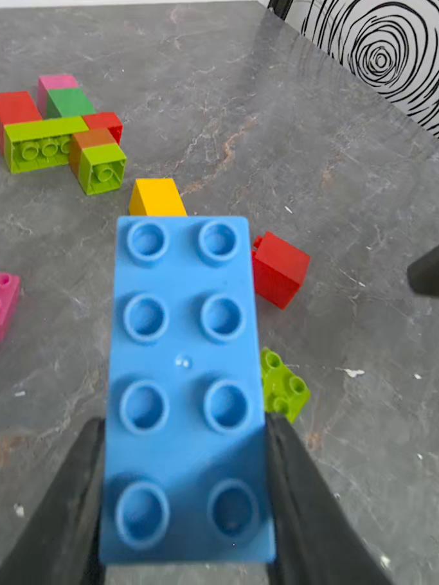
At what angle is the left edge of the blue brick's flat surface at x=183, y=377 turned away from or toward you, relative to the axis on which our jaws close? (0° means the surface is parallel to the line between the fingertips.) Toward by 4 degrees
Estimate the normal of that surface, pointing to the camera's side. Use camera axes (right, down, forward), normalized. x=0.15, y=-0.27, z=-0.95
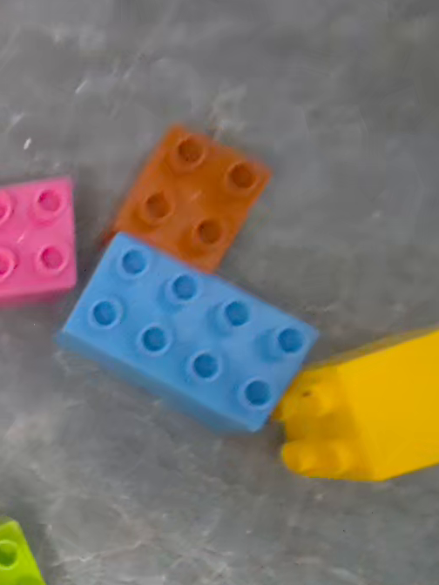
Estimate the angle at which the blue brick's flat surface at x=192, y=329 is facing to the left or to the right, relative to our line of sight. Right by 23 degrees
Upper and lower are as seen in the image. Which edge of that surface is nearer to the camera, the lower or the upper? Lower
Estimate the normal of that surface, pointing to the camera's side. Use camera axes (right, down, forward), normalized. x=0.41, y=-0.19, z=-0.89
